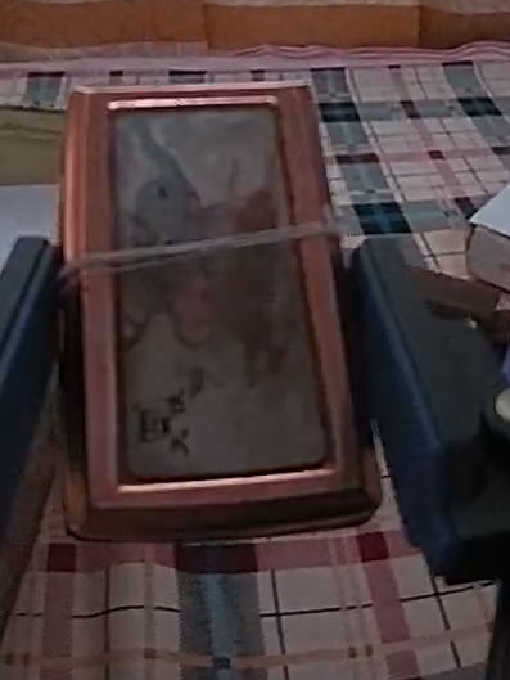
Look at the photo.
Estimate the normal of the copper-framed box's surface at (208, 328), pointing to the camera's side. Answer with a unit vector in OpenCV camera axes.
(0.10, -0.33, -0.94)

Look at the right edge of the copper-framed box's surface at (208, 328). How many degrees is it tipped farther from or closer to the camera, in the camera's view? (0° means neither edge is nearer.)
3° farther from the camera

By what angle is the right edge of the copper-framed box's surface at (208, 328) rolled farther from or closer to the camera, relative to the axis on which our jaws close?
2° farther from the camera

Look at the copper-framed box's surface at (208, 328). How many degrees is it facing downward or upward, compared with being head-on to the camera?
20° upward

